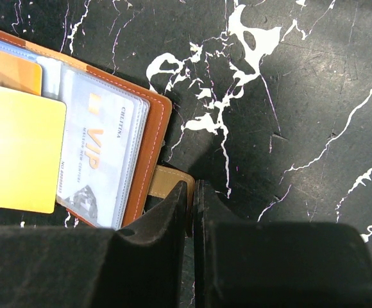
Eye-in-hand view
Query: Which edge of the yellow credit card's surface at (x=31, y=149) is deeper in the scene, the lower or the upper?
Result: lower
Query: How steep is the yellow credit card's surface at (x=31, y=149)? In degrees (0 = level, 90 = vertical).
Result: 7°
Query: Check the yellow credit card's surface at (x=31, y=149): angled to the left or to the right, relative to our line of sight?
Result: left
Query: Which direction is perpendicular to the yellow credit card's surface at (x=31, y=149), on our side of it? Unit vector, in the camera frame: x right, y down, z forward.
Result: [-0.17, 0.31, -0.93]
